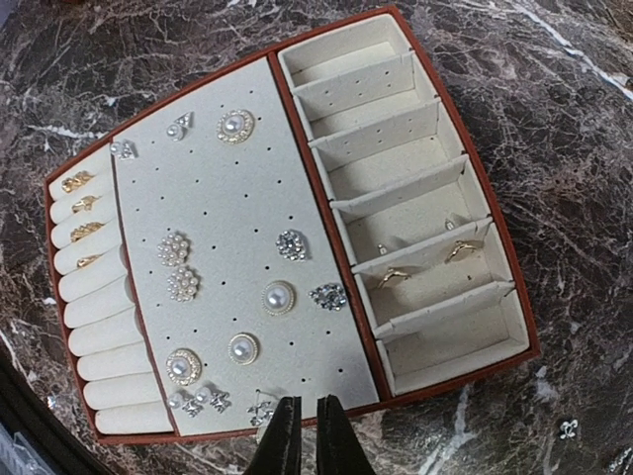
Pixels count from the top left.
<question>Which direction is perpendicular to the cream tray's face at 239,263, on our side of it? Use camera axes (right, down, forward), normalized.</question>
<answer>(-0.19, -0.12, -0.97)</answer>
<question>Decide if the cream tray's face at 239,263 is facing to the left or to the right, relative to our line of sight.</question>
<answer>Left</answer>
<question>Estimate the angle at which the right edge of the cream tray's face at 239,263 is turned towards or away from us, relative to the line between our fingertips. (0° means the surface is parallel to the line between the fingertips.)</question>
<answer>Towards by 12 deg</answer>
